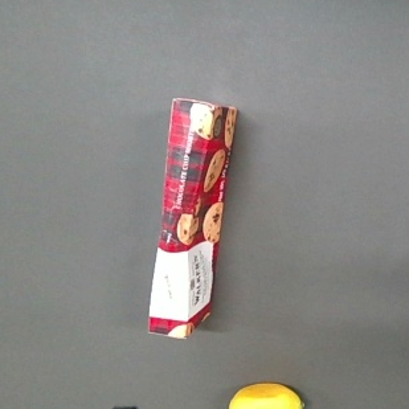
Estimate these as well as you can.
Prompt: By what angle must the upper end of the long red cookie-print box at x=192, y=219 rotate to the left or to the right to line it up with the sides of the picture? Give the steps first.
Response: Ends: upper x=207, y=101; lower x=177, y=337
Result: Turn it 7° left.

